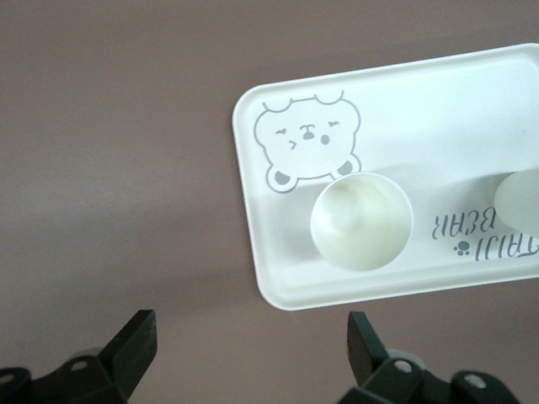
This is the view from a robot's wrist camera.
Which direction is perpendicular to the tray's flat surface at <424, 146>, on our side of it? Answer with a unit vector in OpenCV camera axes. [-0.03, 0.09, -1.00]
